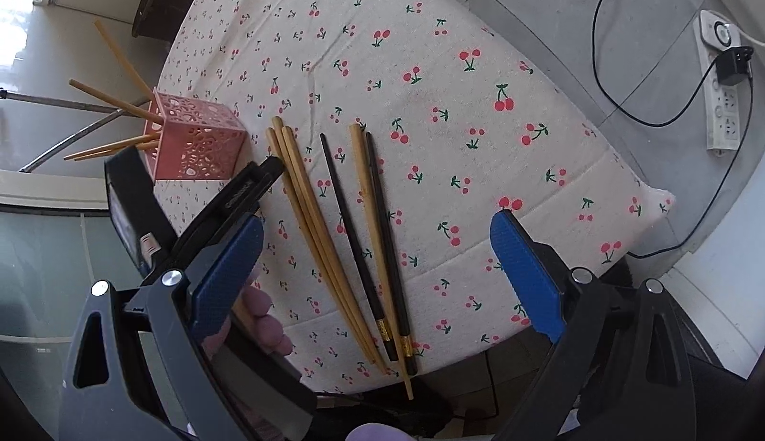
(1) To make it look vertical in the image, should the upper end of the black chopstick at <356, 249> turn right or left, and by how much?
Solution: Turn it 18° right.
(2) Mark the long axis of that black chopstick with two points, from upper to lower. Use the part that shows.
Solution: <322, 133> and <396, 361>
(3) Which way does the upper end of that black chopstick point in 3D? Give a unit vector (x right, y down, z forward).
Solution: [-0.31, -0.95, 0.04]
